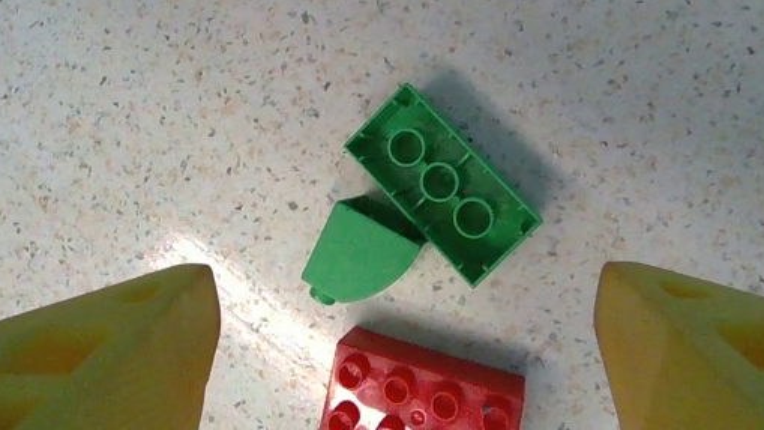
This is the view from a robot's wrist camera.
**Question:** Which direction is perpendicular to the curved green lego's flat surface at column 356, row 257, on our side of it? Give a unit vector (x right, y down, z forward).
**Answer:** [-0.25, 0.10, -0.96]

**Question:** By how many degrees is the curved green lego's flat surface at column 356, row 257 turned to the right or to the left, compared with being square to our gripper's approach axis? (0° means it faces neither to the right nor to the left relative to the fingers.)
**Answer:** To the left by 15 deg

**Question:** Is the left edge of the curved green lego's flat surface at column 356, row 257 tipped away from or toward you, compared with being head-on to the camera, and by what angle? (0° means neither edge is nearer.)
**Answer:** Away from me by 17 deg

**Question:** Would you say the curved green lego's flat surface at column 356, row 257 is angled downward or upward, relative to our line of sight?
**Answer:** Downward

